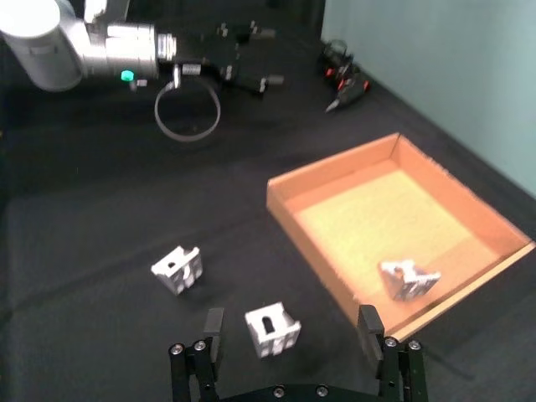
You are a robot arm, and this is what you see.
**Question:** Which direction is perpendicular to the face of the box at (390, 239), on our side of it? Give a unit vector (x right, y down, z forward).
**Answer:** (0.07, -0.66, -0.75)

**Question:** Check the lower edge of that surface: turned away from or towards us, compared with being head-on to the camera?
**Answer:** Towards

